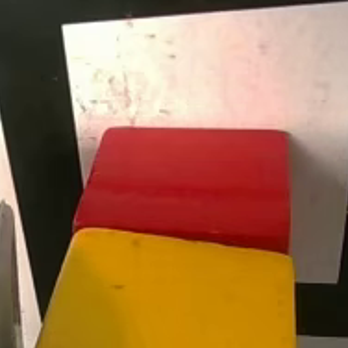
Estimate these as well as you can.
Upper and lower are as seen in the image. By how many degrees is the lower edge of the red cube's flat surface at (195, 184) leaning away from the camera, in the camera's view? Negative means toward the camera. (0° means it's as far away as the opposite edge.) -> -58
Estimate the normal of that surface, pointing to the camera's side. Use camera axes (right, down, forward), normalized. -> (0.03, -0.85, -0.52)
